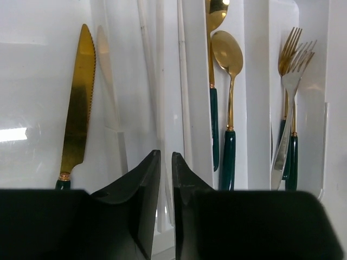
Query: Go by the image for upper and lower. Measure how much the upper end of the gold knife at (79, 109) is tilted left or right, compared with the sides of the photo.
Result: right by 9 deg
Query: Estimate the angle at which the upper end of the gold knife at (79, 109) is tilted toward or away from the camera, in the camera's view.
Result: toward by 1 deg
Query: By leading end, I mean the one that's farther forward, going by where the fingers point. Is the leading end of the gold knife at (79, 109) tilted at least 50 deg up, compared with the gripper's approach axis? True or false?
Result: false
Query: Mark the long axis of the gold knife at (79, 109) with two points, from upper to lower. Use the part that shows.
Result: (92, 26) and (67, 189)
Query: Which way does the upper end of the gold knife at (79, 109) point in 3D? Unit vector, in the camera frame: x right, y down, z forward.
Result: x=0.17, y=-0.99, z=-0.04
